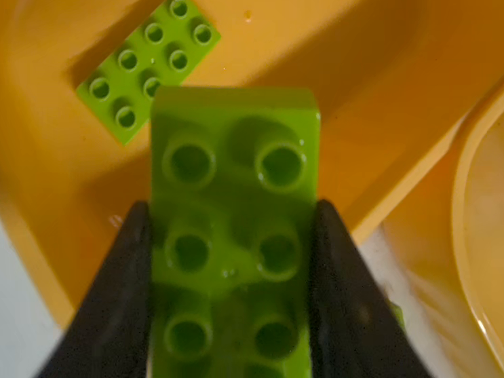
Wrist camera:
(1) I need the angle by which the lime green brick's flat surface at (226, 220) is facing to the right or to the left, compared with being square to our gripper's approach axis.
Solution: right by 2°
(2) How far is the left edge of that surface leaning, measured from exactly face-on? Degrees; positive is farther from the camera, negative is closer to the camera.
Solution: -2
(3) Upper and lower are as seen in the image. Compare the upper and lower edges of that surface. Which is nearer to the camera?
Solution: upper
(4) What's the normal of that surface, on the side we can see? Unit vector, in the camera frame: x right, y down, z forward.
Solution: [0.08, 0.43, -0.90]
